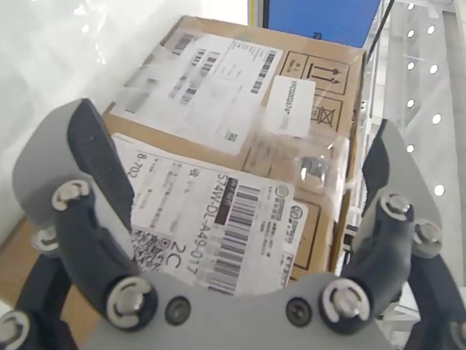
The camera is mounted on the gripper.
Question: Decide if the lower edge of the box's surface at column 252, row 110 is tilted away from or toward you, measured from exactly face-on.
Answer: toward

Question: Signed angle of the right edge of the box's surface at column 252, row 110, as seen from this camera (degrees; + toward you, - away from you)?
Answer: -3

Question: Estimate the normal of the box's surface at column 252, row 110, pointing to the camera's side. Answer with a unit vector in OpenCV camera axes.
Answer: (-0.01, -0.42, -0.91)

